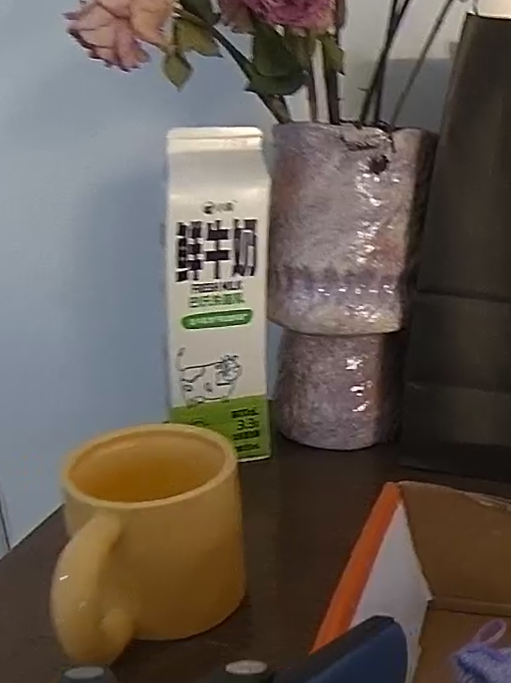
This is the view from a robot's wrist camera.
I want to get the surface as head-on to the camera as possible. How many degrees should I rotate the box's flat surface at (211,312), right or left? turn it left by 10 degrees
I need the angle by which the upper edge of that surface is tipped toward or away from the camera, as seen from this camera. toward the camera by 12 degrees
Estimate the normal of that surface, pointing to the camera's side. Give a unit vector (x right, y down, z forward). (0.22, 0.24, -0.94)
